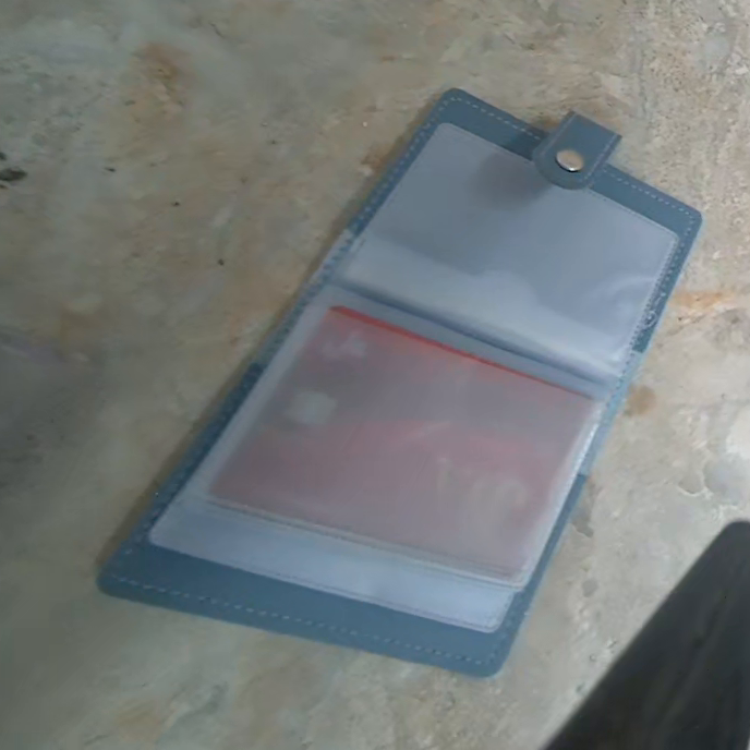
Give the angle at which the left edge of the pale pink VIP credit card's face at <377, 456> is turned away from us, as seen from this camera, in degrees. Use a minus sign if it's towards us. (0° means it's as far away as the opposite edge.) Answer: 5
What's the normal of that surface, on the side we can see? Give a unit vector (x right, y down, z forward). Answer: x=-0.09, y=-0.07, z=-0.99
